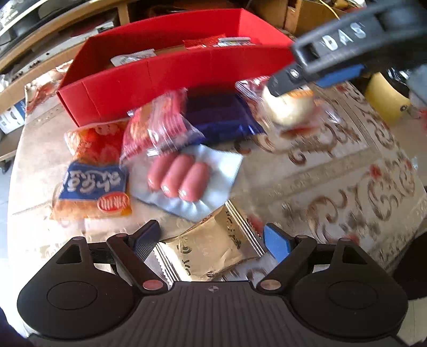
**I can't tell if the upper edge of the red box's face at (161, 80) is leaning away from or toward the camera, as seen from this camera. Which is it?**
toward

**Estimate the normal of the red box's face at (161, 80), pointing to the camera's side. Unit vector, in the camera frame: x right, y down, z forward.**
[0.27, 0.83, -0.49]

